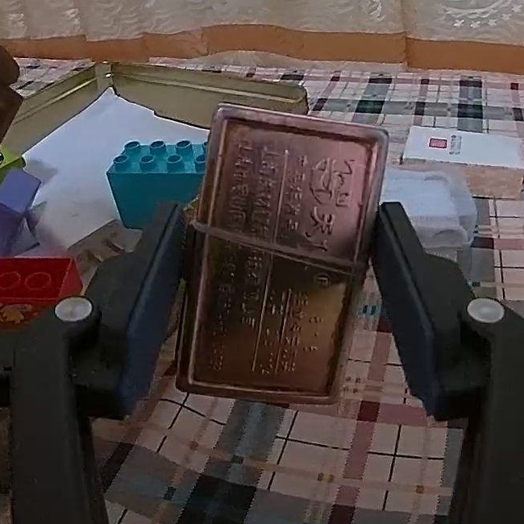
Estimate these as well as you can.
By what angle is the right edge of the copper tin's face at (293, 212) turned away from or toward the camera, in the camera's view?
Away by 5°.

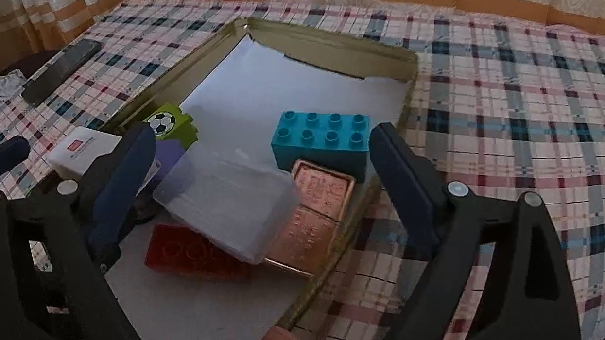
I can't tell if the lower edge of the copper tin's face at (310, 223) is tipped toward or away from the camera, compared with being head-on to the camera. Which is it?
Toward.

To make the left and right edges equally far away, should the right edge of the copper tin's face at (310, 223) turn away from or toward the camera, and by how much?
Turn it toward the camera by 10°.

